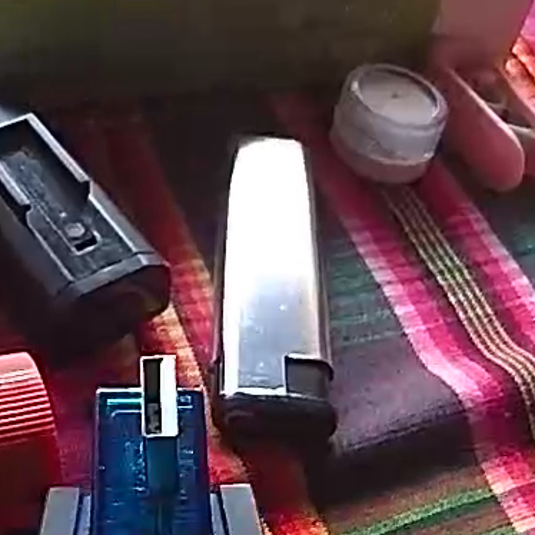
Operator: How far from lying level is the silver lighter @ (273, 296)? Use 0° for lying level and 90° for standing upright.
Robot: 0°
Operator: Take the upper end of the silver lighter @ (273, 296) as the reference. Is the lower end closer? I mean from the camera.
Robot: yes
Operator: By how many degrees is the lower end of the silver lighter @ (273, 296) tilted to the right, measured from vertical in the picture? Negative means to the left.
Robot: 3
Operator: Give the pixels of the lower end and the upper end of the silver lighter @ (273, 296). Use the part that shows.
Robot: (278, 455) and (265, 137)
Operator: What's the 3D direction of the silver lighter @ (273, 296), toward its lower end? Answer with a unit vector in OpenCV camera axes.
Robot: [0.03, 0.73, -0.68]
